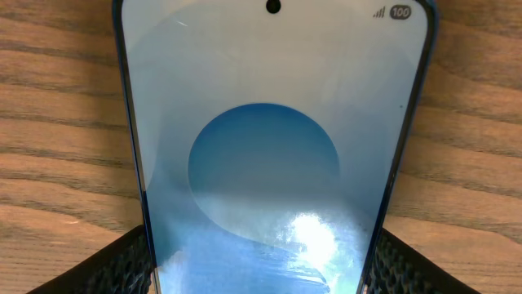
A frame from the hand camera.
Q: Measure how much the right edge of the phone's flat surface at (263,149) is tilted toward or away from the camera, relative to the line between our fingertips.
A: 1° toward
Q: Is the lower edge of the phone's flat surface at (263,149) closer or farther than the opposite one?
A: farther
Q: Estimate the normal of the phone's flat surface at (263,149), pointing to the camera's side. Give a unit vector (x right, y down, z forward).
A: [-0.03, 0.39, -0.92]
